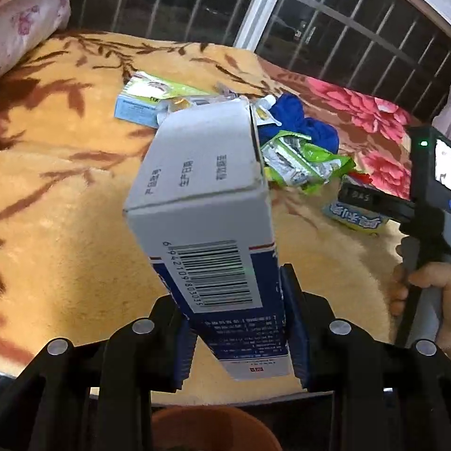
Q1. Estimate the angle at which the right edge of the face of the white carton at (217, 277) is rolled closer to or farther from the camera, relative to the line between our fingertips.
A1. farther by 2°

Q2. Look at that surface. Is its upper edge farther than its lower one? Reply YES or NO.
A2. NO

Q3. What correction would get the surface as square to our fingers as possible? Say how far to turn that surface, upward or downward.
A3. turn it up by 24°

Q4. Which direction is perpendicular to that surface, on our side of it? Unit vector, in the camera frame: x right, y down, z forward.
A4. (-0.01, 0.68, -0.73)

